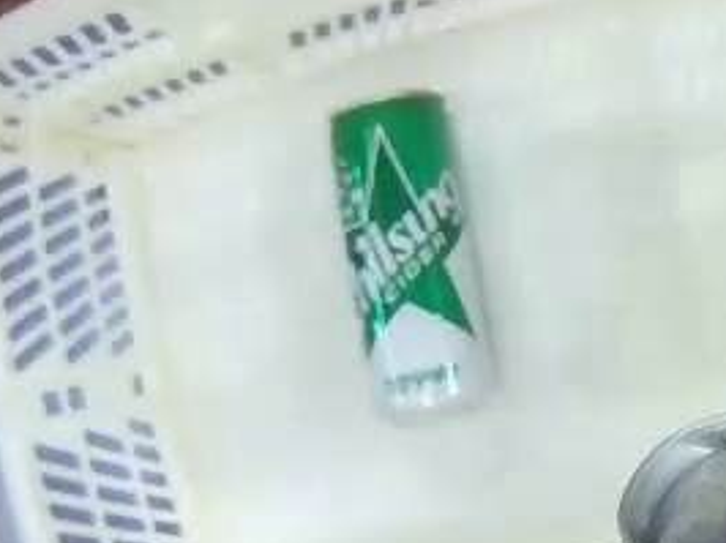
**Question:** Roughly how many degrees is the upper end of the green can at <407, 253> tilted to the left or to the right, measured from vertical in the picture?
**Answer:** 8° to the left.

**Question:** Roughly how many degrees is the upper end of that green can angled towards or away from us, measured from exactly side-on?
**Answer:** 5° away from us.

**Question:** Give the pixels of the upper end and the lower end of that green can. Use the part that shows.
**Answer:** <388, 96> and <433, 410>

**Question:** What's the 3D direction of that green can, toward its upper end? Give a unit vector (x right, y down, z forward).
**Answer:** (-0.16, -0.98, 0.08)

